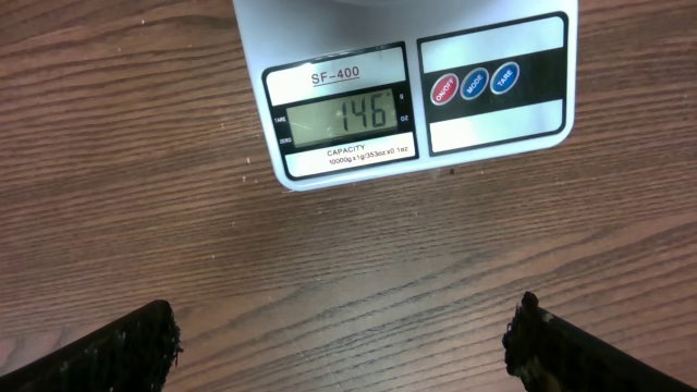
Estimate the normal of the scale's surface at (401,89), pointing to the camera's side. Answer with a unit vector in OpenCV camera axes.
(0.00, 0.33, -0.95)
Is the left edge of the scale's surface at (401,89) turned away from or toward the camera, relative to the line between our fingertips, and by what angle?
0 degrees
